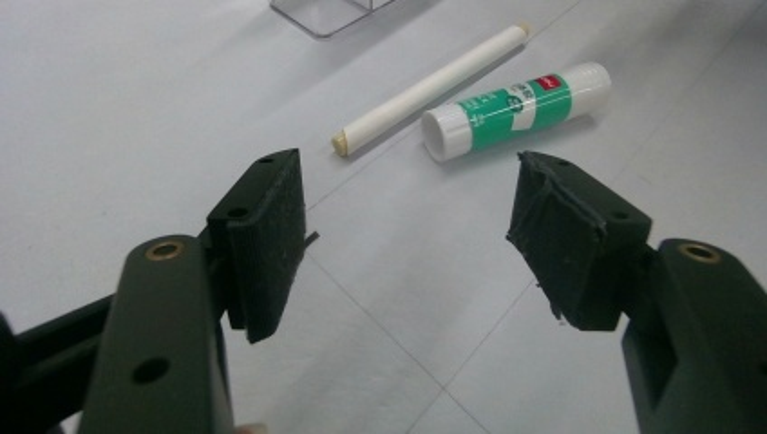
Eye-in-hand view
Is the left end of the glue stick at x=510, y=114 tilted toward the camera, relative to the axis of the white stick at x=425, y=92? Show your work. Ends: left x=424, y=141; right x=610, y=82
Axis, right to left (right, down, forward): [-0.92, 0.33, -0.20]
Other ends: left x=334, y=149; right x=528, y=27
Other axis, right to left: [-0.75, 0.56, -0.36]
Result: No
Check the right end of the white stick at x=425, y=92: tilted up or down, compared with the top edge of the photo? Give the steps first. Ends: right x=528, y=27; left x=334, y=149
Result: Up
